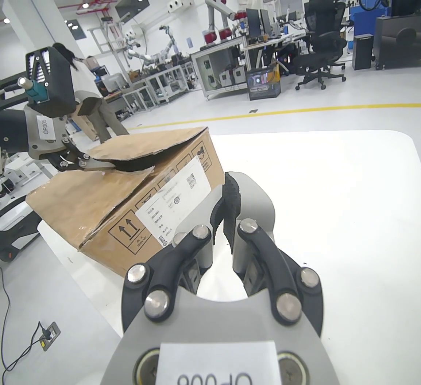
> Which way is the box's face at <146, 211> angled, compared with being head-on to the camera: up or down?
down
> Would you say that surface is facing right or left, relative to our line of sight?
right
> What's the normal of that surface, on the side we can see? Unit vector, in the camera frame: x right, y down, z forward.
[0.76, 0.14, -0.64]
